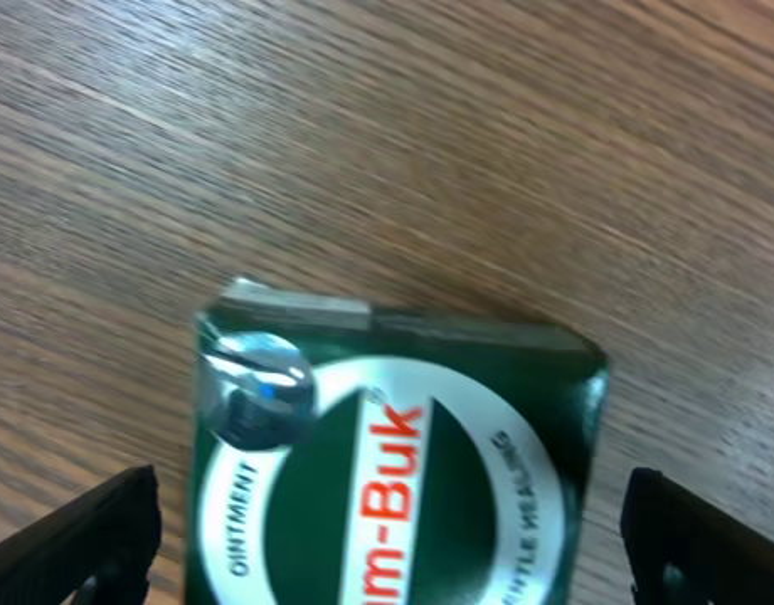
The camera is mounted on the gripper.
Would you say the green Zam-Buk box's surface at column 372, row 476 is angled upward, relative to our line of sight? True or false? False.
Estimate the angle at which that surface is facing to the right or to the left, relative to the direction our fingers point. Right by 2 deg.
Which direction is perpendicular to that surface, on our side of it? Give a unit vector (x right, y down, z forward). x=0.03, y=0.13, z=-0.99
